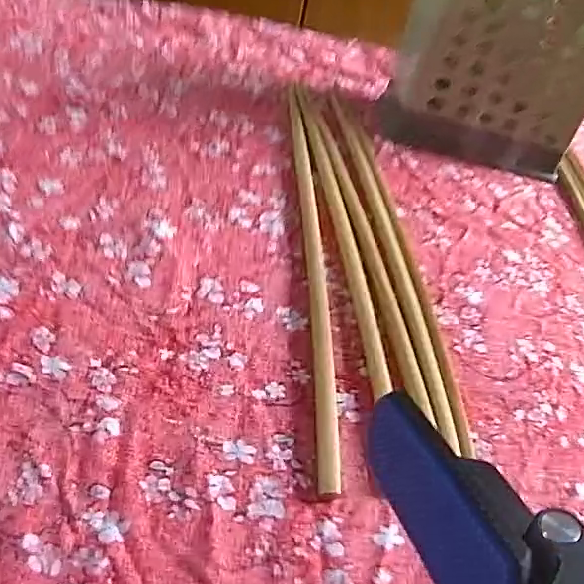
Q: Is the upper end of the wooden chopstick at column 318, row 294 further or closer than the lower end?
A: further
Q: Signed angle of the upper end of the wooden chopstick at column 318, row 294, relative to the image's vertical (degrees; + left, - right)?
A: 5
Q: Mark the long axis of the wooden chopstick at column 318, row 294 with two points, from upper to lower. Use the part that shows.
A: column 292, row 91 and column 329, row 497
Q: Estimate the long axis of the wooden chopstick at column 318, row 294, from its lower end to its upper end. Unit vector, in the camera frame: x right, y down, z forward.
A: (-0.04, -0.73, 0.69)
